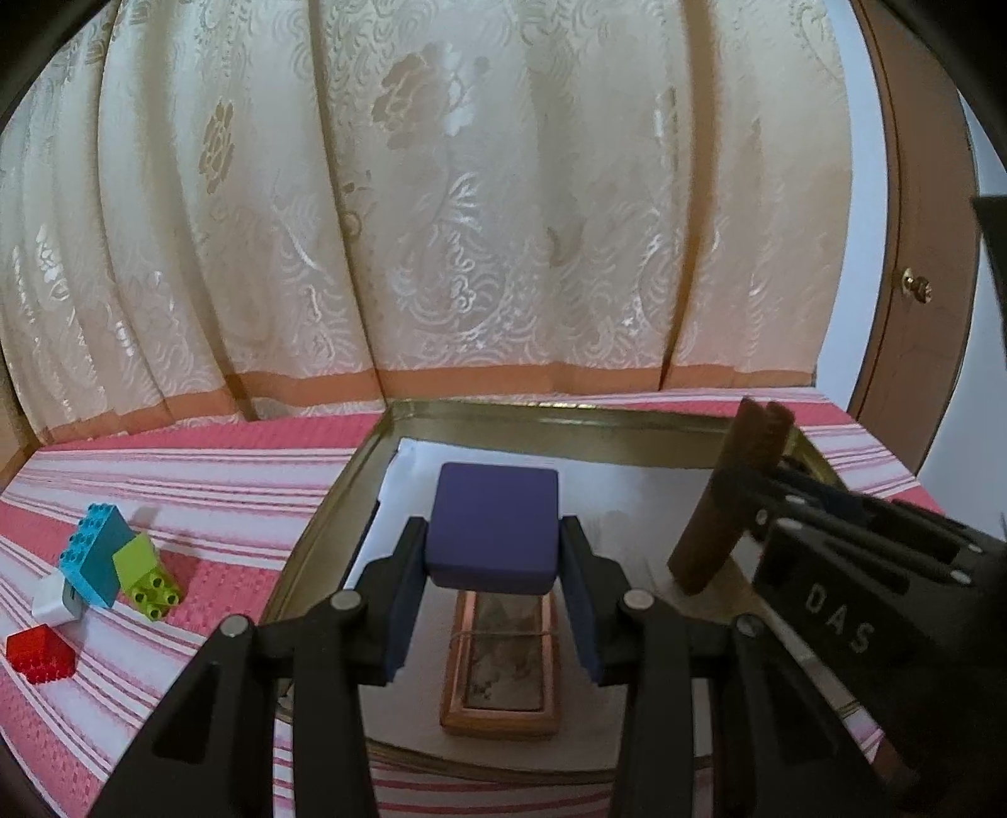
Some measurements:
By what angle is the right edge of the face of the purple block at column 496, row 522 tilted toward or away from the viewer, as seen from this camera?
Toward the viewer by 1°.

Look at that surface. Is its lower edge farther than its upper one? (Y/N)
N

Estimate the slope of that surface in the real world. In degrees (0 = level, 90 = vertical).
19°.

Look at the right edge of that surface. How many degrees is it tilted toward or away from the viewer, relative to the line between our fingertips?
Toward the viewer by 2°.

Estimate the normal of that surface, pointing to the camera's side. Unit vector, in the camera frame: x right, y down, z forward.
x=0.00, y=-0.65, z=-0.76

